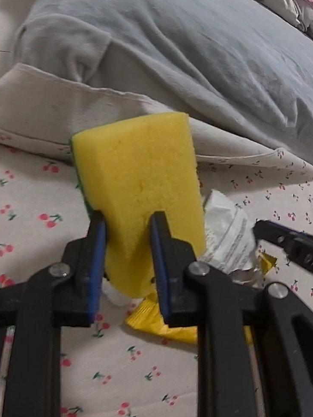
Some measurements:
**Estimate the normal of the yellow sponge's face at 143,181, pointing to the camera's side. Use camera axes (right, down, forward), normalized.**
[0.57, 0.19, -0.80]

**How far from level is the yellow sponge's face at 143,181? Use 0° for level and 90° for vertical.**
36°.

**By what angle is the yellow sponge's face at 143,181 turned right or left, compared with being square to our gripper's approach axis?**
Right by 29°.

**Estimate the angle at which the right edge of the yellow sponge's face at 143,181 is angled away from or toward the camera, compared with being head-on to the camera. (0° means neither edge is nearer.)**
Away by 32°.

